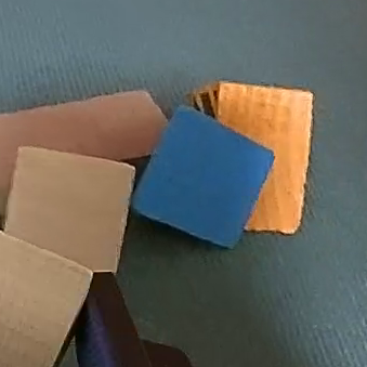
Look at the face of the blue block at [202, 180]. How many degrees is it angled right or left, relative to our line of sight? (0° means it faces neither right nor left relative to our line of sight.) Right by 29°
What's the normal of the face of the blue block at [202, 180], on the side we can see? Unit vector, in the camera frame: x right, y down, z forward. x=0.44, y=0.28, z=-0.85
